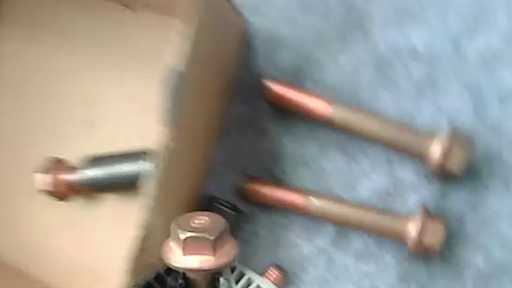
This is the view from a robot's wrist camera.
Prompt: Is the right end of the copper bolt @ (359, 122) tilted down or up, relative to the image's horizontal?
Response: down

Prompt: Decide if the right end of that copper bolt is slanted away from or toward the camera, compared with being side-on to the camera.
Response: toward the camera

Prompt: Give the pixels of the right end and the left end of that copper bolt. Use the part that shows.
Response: (469, 161) and (260, 86)

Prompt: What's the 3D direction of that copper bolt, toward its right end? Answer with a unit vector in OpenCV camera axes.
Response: x=0.86, y=0.37, z=-0.35

